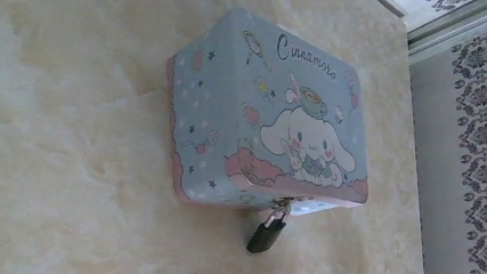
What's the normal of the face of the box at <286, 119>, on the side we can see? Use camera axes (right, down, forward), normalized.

x=0.73, y=-0.28, z=-0.63

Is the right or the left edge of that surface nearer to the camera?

The left edge.

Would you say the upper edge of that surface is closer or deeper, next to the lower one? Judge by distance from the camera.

Deeper.

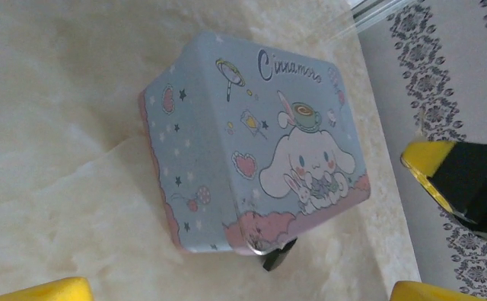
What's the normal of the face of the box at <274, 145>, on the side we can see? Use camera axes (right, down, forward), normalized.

x=0.69, y=-0.26, z=-0.68

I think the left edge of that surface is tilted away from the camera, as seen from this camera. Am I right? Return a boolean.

False

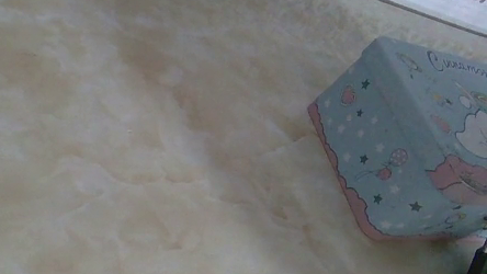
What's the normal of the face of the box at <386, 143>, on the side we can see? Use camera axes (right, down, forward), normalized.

x=-0.80, y=-0.11, z=-0.58

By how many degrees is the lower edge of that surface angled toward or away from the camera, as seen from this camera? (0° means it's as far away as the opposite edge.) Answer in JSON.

{"direction": "toward", "degrees": 8}

